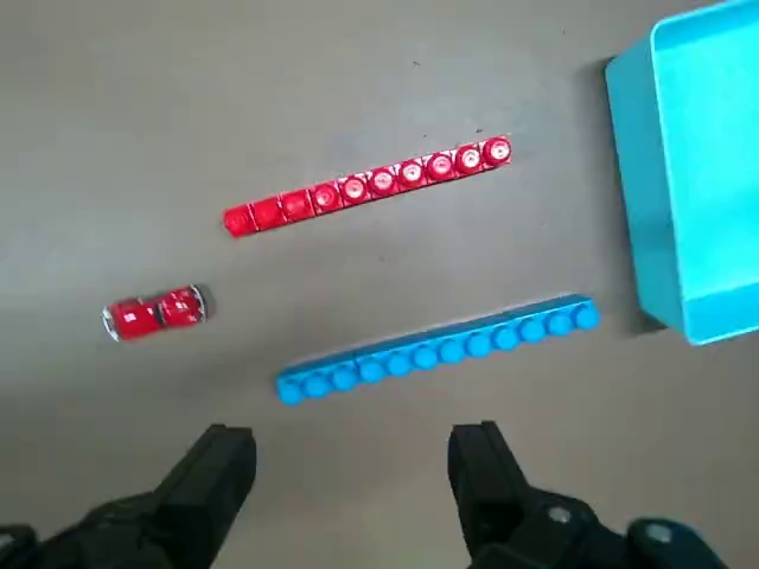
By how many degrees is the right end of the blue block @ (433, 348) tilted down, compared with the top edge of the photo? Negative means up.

-15

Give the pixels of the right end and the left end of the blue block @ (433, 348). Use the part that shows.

(596, 304) and (277, 389)

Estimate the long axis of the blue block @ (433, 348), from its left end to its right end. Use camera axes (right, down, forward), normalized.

[0.97, -0.26, 0.01]

